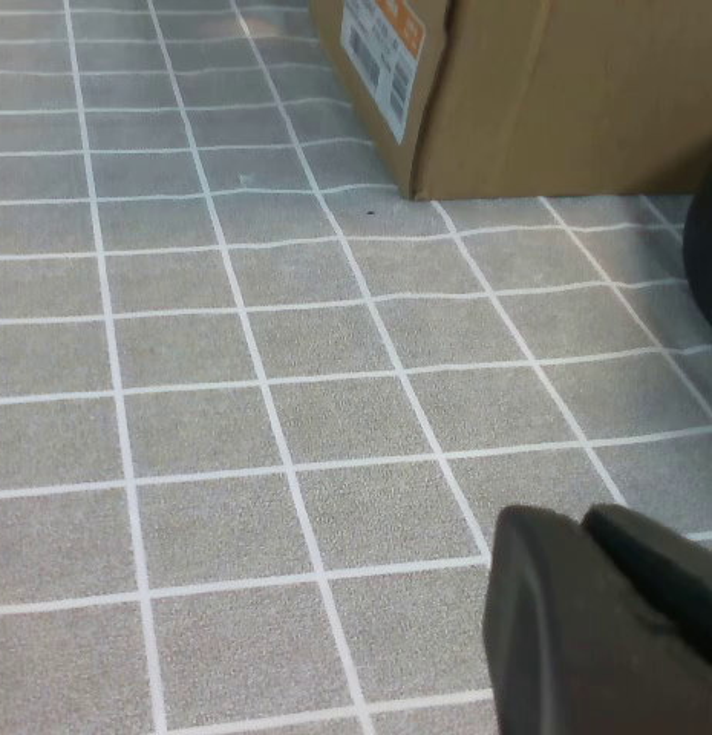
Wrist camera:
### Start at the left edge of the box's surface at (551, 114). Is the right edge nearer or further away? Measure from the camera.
Further away

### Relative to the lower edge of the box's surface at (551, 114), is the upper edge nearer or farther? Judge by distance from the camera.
Nearer

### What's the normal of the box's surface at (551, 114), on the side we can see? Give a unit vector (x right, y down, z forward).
[0.24, 0.69, -0.68]

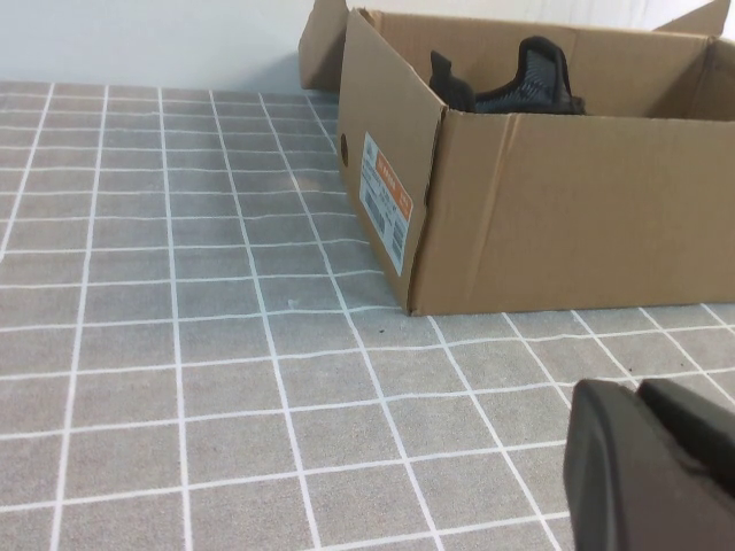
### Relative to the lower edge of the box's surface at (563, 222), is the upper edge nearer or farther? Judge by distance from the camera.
Nearer

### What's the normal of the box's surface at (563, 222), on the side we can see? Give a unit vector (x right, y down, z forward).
[0.23, 0.57, -0.79]

